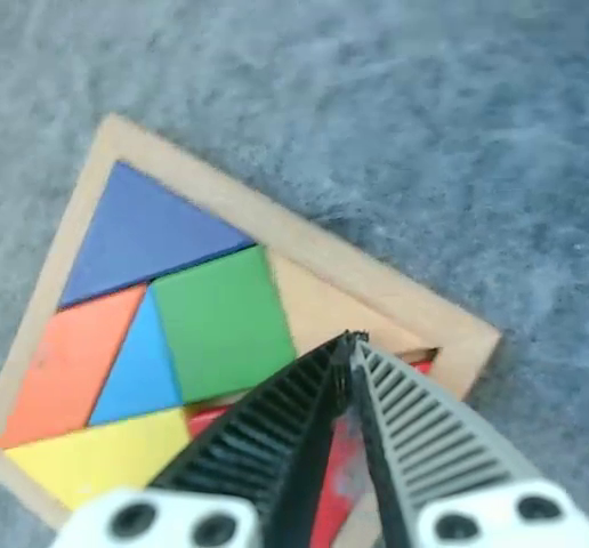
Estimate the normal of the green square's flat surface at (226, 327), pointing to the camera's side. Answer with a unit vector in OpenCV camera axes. (-0.42, 0.03, -0.91)
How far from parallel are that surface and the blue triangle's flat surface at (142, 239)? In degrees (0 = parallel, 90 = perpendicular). 1 degree.
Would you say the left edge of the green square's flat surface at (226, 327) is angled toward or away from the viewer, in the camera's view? Away from the viewer.
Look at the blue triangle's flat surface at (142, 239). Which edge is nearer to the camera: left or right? The right edge.
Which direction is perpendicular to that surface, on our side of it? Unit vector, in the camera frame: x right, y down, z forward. (-0.43, 0.01, -0.90)
